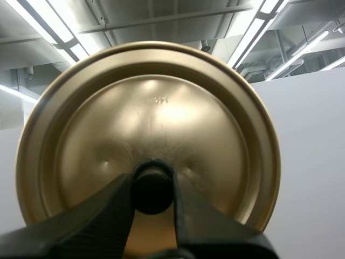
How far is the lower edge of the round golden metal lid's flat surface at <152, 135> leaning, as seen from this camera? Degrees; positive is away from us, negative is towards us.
3
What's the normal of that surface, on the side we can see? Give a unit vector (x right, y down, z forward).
(0.04, 0.03, -1.00)
